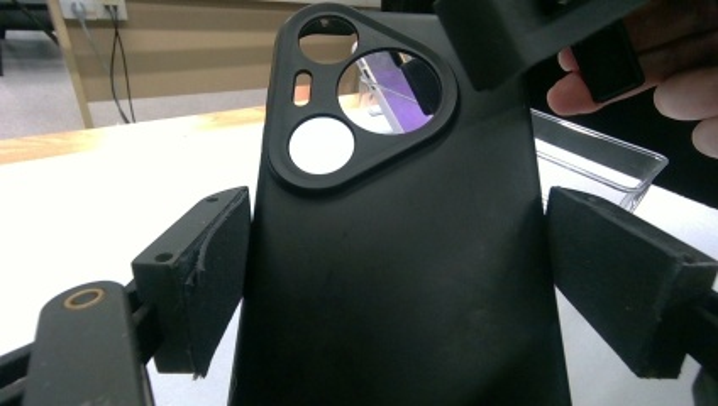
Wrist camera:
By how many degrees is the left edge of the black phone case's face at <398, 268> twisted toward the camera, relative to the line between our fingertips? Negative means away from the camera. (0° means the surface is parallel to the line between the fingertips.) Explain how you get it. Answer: Normal (right, down, forward): [0.00, -0.29, -0.96]
Line between the fingertips: [1.00, 0.00, 0.00]
Result: 0
